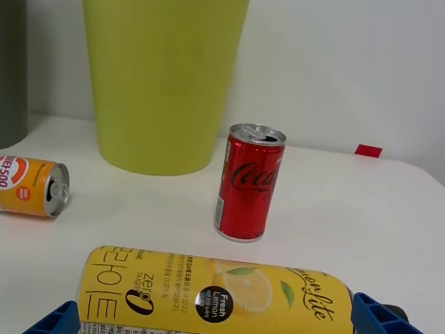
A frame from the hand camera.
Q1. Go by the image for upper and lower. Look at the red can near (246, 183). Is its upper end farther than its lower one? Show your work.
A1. Ends: upper (258, 125); lower (235, 240)
Axis, lower to upper (right, down, forward): (0.14, -0.90, -0.42)
Result: Nope.

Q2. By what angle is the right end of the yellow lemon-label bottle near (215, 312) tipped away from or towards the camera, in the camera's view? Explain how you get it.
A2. Ends: right (356, 328); left (78, 295)
Axis, left to right (right, down, forward): (0.99, 0.14, 0.06)
Result: 6 deg away.

